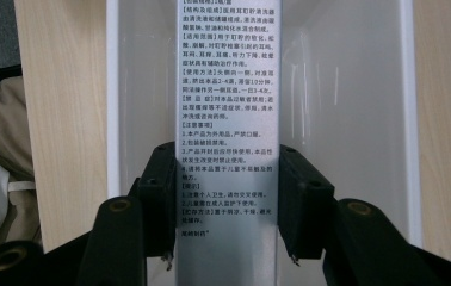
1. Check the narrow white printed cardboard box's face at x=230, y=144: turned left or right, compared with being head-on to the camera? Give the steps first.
Normal (right, down, forward): [0.14, -0.01, -0.99]
Result: right
